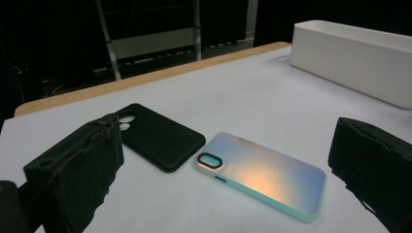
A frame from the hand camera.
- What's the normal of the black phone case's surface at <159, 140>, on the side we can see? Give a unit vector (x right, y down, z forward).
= [-0.01, -0.81, -0.59]
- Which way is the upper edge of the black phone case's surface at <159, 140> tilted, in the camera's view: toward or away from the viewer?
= Away
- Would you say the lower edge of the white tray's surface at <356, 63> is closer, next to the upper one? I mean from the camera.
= Nope
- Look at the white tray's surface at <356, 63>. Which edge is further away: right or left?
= Left
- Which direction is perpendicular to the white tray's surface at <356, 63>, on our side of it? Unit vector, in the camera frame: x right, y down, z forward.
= [-0.85, 0.38, -0.38]
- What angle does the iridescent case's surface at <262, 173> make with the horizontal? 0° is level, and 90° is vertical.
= 0°
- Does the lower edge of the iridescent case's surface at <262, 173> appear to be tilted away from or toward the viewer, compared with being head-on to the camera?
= Toward
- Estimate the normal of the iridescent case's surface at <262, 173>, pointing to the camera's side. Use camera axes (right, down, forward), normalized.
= [-0.01, -0.82, -0.57]
